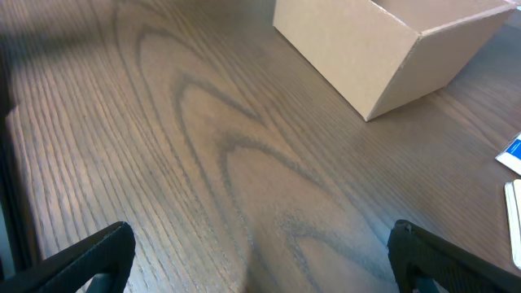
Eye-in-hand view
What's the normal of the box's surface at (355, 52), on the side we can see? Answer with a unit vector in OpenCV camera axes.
(-0.84, 0.42, -0.34)
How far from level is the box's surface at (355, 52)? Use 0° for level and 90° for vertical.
89 degrees
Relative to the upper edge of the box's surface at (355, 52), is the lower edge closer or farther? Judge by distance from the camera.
farther
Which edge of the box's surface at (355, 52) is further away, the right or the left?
the left edge
